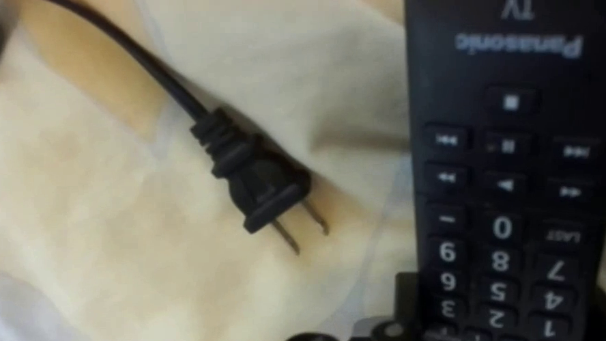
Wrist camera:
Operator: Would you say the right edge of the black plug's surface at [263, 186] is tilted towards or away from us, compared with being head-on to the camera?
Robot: towards
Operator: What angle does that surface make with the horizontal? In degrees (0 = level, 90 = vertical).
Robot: 10 degrees
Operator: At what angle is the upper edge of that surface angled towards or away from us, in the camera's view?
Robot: 10 degrees towards
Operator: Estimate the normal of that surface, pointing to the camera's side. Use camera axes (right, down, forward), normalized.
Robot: x=-0.15, y=0.14, z=-0.98
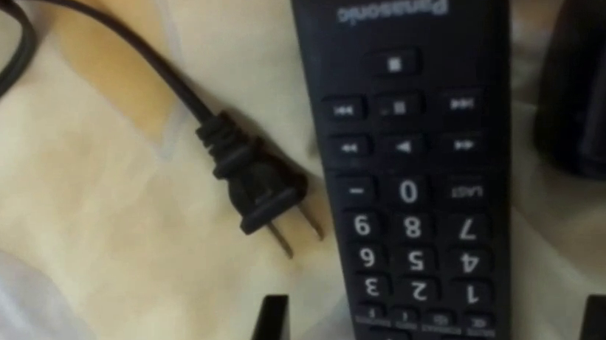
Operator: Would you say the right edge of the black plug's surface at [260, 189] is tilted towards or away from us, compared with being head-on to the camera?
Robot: towards
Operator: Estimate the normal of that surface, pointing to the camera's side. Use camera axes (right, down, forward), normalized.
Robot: x=-0.18, y=0.12, z=-0.98
